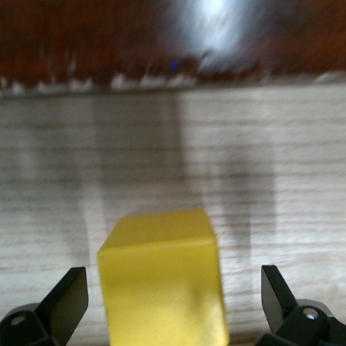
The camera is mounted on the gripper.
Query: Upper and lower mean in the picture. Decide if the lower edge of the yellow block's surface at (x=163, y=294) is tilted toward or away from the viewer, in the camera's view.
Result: Away from the viewer
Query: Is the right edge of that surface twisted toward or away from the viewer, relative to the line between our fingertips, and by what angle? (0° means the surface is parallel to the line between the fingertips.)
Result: Away from the viewer by 2 deg
